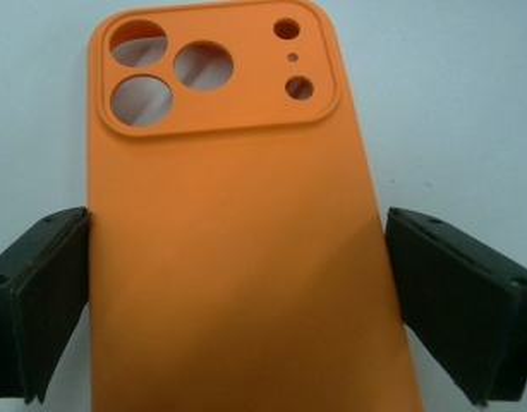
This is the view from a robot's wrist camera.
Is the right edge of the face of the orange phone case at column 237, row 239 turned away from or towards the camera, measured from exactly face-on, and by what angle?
away from the camera by 5 degrees
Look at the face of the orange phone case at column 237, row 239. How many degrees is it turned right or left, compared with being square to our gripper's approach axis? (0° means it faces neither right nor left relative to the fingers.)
left by 1 degree
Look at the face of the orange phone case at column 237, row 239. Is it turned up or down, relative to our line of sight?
up
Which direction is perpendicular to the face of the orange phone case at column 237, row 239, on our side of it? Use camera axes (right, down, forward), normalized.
x=0.15, y=-0.26, z=-0.95
